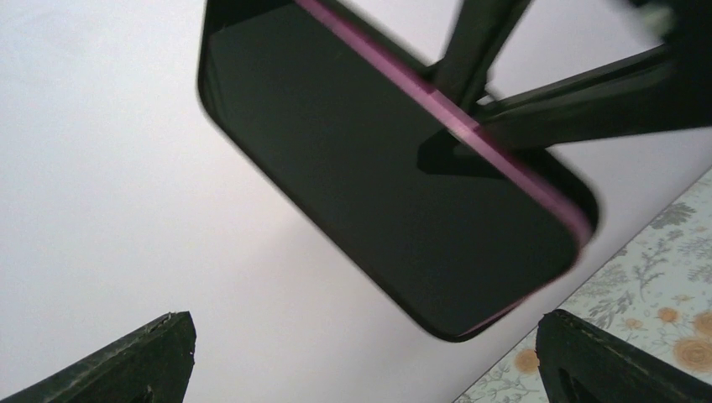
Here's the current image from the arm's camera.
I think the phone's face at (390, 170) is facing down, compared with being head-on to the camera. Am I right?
Yes
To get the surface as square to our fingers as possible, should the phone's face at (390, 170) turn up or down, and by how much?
Turn it up by 5°
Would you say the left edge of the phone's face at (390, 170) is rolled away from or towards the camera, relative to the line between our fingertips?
Away from the camera
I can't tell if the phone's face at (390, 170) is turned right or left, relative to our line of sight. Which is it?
Left
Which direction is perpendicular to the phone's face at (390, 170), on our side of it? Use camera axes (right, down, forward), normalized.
x=-0.55, y=0.43, z=-0.72
